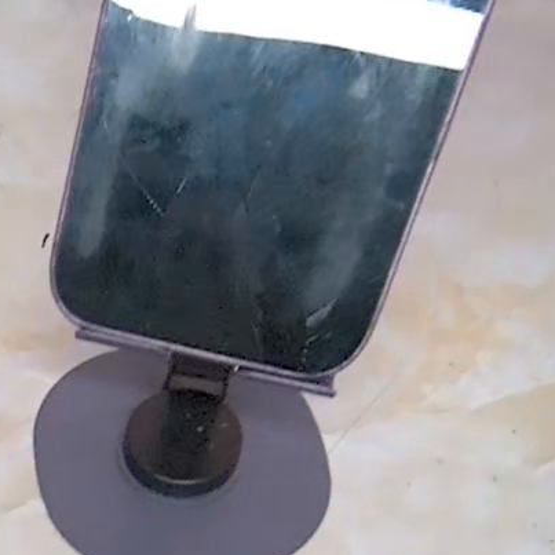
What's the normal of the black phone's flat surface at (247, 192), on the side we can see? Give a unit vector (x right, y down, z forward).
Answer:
[0.07, 0.02, -1.00]
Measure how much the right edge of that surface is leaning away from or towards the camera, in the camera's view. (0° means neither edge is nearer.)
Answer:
2 degrees away from the camera
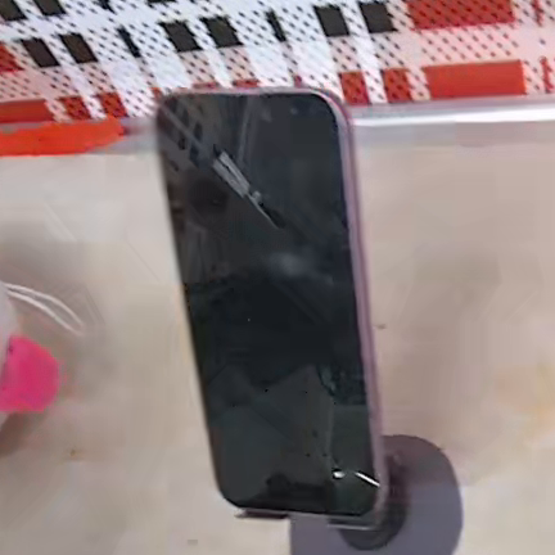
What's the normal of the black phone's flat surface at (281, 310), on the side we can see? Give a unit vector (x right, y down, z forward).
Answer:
[-0.46, 0.23, -0.86]
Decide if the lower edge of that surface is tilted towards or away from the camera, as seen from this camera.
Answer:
Away from the camera
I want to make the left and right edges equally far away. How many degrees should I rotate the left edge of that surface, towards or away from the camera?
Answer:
Turn it 28 degrees towards the camera
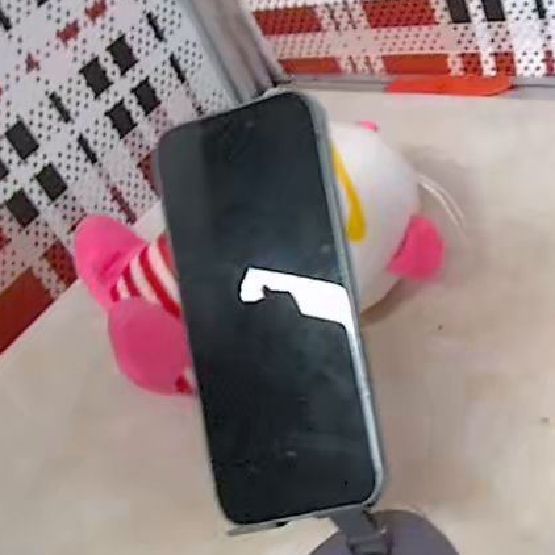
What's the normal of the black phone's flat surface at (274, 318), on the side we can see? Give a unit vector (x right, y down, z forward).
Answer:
[-0.49, -0.10, -0.87]
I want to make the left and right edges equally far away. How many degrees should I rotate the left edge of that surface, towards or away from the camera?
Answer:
Turn it 30 degrees towards the camera
